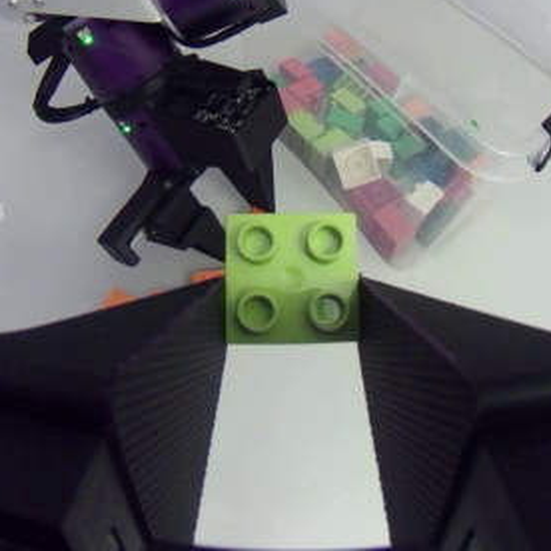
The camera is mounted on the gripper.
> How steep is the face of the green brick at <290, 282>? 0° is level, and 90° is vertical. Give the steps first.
Normal (right, down, forward): [-0.03, -0.03, -1.00]
Up: [0.06, -0.43, -0.90]
Result: 24 degrees
